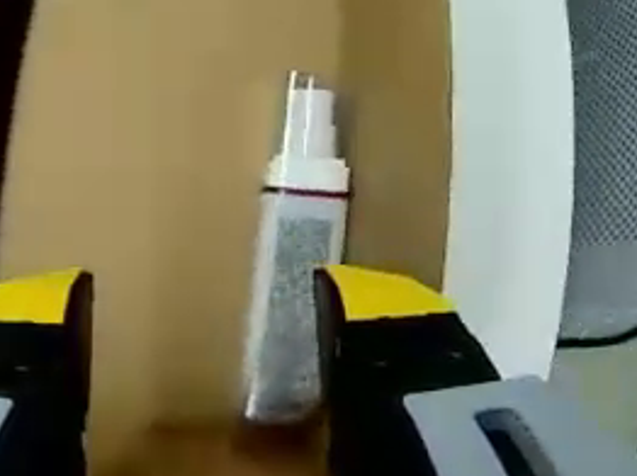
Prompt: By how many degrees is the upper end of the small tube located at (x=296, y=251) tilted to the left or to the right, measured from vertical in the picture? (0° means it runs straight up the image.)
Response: 8° right

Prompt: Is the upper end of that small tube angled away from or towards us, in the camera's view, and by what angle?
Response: 4° towards

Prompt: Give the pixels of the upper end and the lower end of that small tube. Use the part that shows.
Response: (x=317, y=73) and (x=266, y=425)

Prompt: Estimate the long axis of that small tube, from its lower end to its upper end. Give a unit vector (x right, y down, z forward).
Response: [0.12, -0.99, -0.03]

